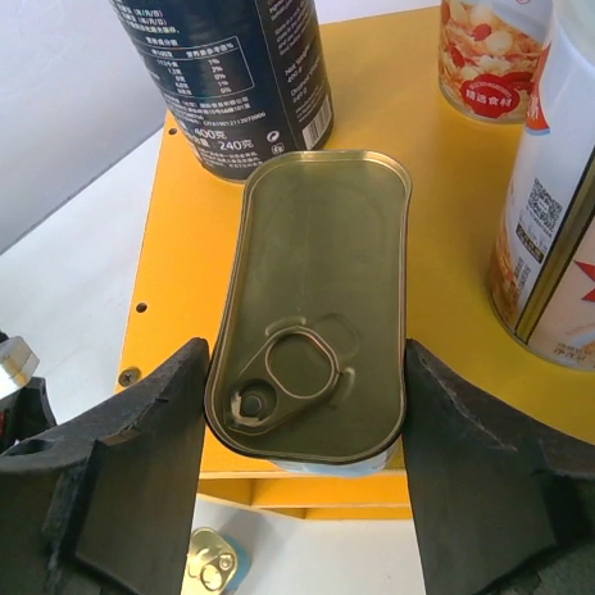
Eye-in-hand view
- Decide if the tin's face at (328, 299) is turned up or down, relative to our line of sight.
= up
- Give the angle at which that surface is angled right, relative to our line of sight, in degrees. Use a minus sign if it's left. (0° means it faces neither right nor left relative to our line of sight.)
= -5
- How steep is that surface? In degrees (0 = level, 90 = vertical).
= 4°
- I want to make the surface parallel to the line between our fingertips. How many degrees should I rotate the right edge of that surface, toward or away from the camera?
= turn it away from the camera by 6°
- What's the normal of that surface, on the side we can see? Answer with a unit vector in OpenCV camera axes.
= [-0.13, -0.43, -0.89]
